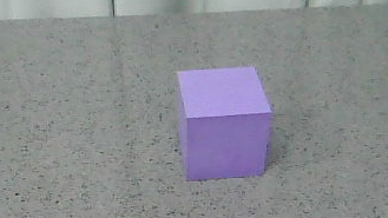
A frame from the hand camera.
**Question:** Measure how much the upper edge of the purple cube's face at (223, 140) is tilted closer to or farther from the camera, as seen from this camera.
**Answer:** closer by 38°

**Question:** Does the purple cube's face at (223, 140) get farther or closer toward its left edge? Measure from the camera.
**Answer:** closer

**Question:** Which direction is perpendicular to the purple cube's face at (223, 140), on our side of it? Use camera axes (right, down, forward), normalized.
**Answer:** (0.11, 0.57, -0.81)

